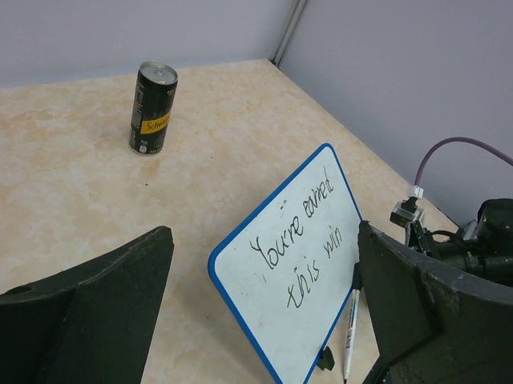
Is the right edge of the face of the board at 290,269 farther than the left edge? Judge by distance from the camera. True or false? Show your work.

Normal (right, down, forward): [0.71, -0.15, -0.69]
Result: true

